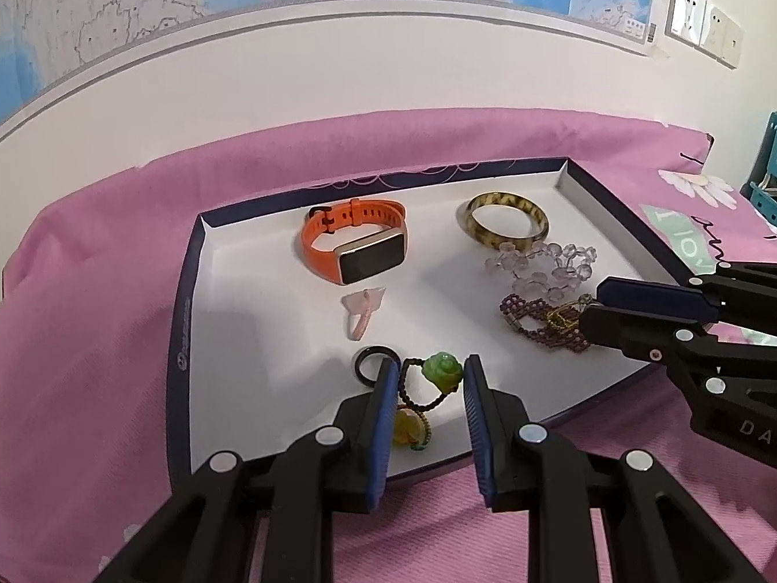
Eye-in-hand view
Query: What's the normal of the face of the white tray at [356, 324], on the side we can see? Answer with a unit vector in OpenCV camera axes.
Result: x=-0.01, y=-0.66, z=-0.75
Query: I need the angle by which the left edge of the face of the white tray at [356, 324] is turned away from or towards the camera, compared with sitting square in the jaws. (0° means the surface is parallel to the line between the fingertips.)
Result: 3 degrees towards
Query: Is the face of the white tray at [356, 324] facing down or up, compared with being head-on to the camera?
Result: up
